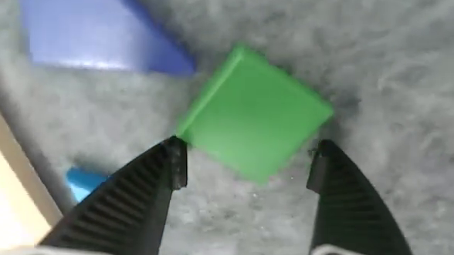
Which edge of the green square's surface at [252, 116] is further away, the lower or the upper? The lower edge
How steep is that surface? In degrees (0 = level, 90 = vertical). 2 degrees
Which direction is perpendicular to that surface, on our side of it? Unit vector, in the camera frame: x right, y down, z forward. (-0.03, 0.55, -0.83)
